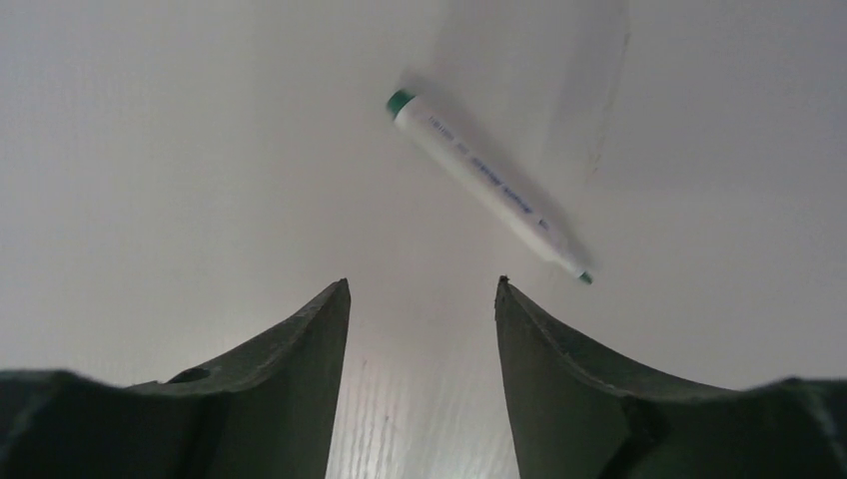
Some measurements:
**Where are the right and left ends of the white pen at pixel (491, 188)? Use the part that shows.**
(592, 282) and (392, 95)

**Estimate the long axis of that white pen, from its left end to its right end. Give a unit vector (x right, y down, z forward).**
(0.74, 0.67, 0.07)

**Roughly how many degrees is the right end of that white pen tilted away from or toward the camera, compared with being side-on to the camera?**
Away from the camera by 7 deg.

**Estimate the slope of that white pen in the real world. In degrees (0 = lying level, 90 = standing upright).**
0 deg.

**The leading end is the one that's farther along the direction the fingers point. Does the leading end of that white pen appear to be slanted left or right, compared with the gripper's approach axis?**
Left.

